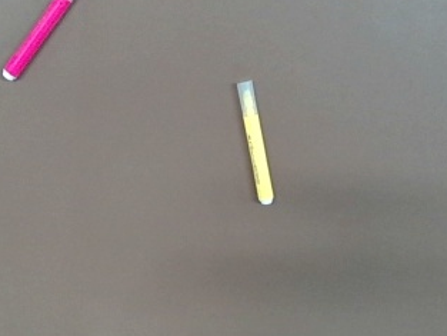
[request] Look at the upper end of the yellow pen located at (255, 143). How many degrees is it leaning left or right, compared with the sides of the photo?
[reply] Left by 11 degrees
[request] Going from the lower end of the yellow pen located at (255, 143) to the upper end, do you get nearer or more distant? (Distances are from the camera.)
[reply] Nearer
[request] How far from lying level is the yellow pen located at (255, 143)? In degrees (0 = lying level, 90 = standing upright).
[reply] 2 degrees
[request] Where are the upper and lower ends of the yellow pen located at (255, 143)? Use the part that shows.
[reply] (242, 81) and (267, 205)
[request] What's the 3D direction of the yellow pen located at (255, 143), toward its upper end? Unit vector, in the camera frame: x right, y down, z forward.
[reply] x=-0.21, y=-0.95, z=-0.24
